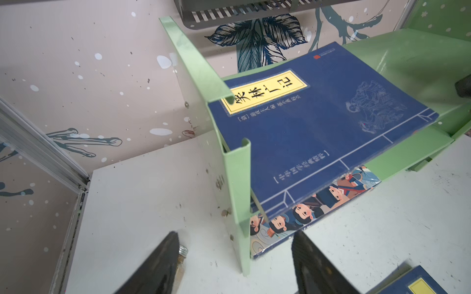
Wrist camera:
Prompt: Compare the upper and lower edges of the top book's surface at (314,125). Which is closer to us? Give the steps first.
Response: Normal (right, down, forward): (-0.03, -0.54, -0.84)
Result: The lower edge.

